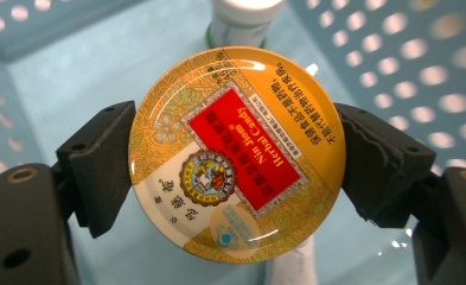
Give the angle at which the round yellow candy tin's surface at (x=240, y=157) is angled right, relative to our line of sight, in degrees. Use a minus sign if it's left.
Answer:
5
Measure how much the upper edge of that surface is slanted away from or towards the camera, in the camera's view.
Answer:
Towards by 5°.
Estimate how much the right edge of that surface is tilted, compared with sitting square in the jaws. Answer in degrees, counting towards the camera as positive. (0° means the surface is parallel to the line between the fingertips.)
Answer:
1
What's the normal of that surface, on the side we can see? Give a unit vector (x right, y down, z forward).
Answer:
x=0.05, y=0.03, z=-1.00
